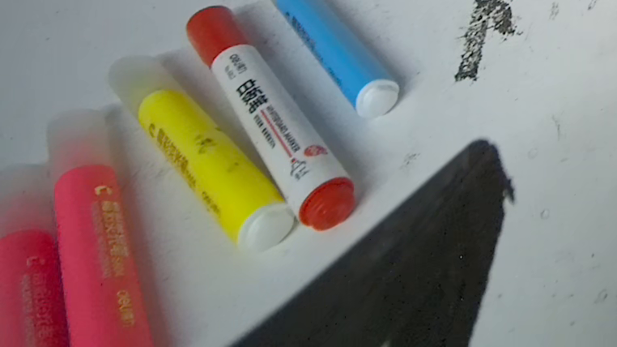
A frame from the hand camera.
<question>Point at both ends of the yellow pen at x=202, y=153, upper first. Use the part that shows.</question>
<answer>x=123, y=57 and x=277, y=243</answer>
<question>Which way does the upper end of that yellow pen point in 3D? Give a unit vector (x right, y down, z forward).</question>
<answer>[-0.46, -0.50, 0.73]</answer>
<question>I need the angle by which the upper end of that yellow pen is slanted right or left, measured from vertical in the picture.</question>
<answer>Left by 40°.</answer>
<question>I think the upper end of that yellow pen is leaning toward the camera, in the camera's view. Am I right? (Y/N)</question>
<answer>N</answer>
